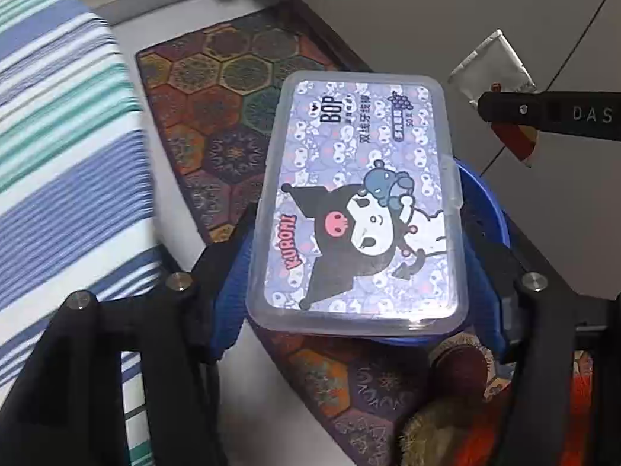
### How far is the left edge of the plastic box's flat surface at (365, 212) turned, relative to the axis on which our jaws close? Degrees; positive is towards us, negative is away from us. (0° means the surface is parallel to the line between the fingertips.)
2

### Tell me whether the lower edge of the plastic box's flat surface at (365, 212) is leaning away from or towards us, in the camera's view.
towards

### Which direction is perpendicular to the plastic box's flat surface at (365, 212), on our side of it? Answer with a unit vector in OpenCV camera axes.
x=-0.06, y=-0.30, z=-0.95

